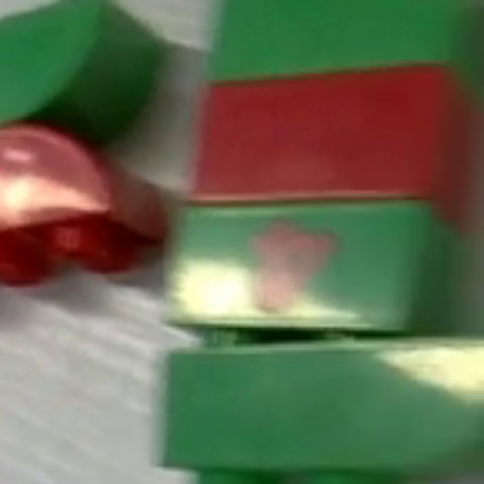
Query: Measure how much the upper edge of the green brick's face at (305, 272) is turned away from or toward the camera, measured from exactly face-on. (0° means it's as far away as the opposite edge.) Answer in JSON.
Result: {"direction": "away", "degrees": 10}
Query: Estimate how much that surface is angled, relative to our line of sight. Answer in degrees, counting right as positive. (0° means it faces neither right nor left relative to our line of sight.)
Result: -13
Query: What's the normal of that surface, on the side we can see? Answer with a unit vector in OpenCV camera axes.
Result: [-0.26, -0.18, -0.95]
